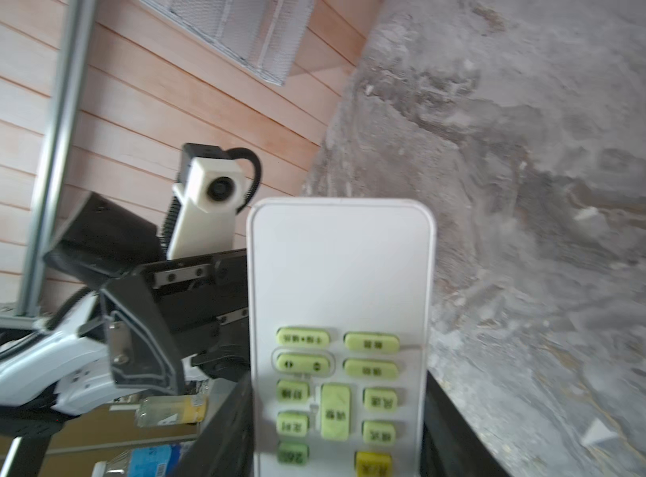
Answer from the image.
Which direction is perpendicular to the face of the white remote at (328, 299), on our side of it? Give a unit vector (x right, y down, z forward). [-0.18, 0.15, -0.97]
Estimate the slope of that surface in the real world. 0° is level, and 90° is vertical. 53°.
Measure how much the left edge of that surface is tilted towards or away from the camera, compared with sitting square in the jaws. 9° away.
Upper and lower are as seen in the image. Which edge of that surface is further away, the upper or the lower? Lower.
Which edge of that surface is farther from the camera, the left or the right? Left.
